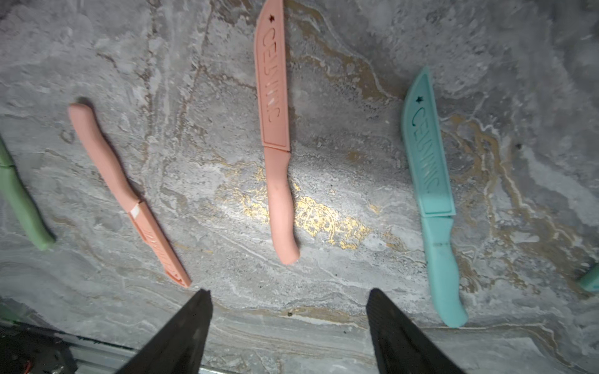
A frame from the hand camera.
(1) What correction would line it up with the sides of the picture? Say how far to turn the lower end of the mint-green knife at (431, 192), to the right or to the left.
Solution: turn it 9 degrees to the left
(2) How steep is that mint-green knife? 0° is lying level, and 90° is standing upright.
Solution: 3 degrees
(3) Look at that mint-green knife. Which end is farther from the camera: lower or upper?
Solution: the lower end
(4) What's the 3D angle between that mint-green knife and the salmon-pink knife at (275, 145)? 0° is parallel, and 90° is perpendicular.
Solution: 15 degrees
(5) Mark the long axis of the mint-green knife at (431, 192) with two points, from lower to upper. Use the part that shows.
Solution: (452, 327) and (413, 71)
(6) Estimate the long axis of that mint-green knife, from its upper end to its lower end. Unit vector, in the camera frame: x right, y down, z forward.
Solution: [0.28, 0.93, 0.24]
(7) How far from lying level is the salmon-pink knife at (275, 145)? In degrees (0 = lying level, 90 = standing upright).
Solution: 2 degrees
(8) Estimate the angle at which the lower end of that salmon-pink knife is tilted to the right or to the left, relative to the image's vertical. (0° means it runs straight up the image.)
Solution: 4 degrees to the right
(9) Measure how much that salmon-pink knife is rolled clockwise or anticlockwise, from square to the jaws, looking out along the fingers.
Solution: 3 degrees anticlockwise
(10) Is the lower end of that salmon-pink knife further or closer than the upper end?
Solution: further
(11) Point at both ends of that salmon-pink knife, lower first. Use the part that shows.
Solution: (283, 264) and (265, 0)
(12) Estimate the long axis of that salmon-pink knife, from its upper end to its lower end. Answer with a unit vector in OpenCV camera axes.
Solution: [0.04, 0.95, 0.30]
